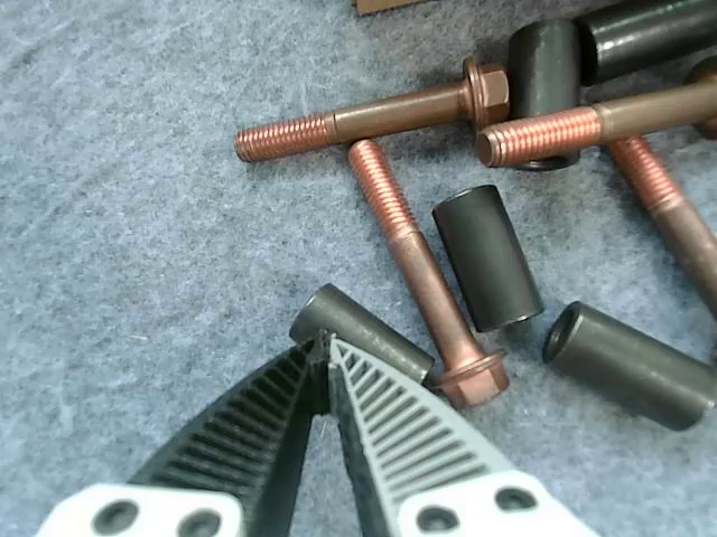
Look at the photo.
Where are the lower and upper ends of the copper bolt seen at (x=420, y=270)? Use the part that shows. (x=485, y=402) and (x=357, y=142)
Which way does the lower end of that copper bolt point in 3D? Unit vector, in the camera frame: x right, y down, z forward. x=0.40, y=0.88, z=-0.25
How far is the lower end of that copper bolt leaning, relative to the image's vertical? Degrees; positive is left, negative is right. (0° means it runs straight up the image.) -26
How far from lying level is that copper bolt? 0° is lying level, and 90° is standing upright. 6°.
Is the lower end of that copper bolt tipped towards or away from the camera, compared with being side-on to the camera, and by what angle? Towards the camera by 12°.
